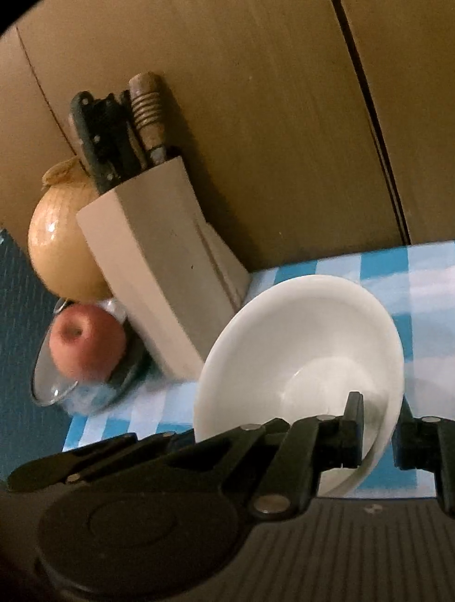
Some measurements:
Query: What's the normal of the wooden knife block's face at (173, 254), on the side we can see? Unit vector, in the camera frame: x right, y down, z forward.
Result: x=0.80, y=-0.13, z=-0.58
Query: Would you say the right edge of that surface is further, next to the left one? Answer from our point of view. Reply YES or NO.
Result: YES
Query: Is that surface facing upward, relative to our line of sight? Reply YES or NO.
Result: YES
